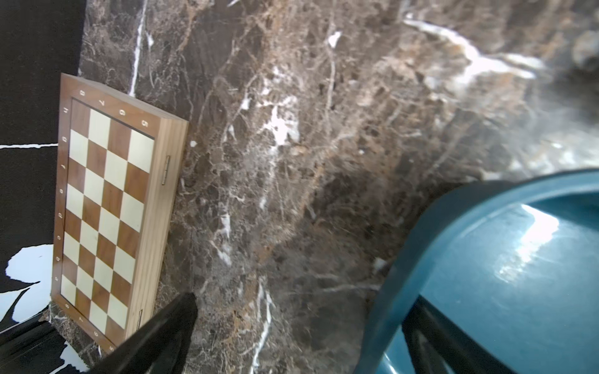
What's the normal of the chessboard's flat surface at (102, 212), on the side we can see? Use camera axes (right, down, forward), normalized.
[-0.31, 0.15, -0.94]

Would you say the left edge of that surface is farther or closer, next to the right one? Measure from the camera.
Farther.

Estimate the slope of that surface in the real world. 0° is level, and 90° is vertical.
1°.

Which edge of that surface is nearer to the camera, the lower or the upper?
Upper.

